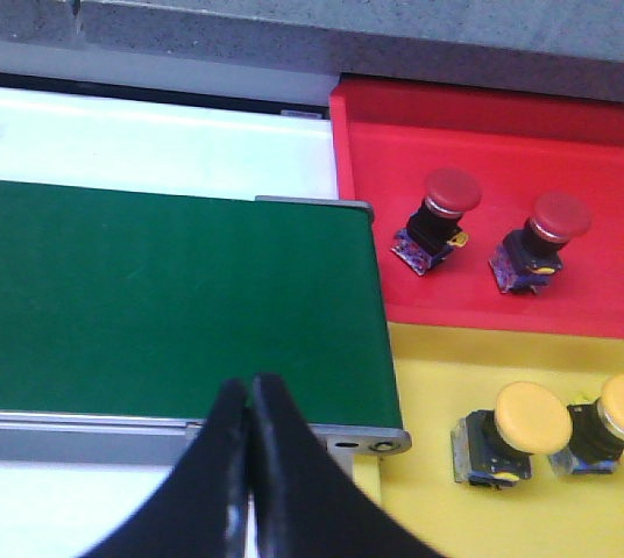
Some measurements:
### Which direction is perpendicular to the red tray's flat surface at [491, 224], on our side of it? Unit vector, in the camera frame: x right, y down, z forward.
[0.18, -0.57, -0.80]

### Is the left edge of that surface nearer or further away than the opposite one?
Nearer

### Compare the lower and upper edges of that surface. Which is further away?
Upper

